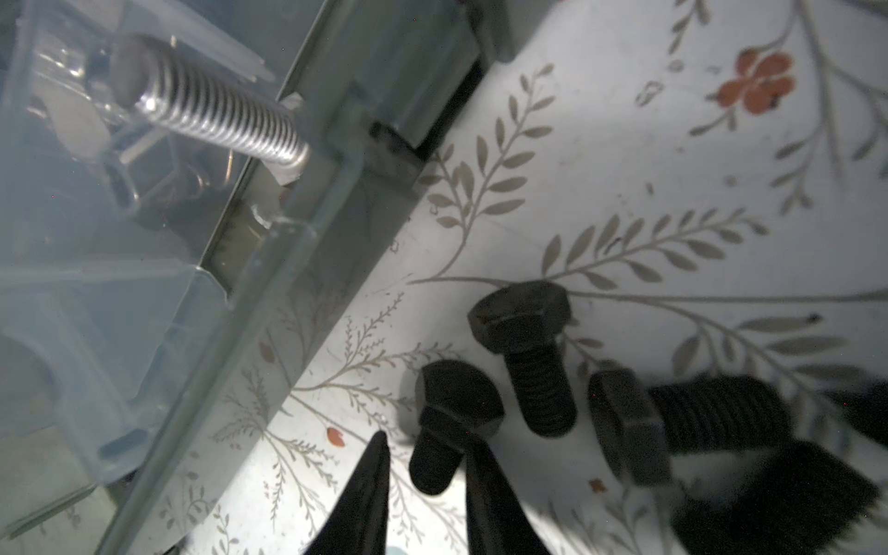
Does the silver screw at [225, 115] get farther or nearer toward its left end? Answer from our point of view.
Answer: Nearer.
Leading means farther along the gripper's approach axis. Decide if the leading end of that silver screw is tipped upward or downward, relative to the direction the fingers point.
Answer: Down.
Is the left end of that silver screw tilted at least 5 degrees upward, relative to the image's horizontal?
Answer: Yes.
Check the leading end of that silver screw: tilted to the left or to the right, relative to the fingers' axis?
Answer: Right.
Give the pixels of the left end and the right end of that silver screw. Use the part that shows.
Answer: [110, 63] and [309, 153]
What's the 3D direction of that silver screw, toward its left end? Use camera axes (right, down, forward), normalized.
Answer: x=-0.32, y=0.04, z=-0.95
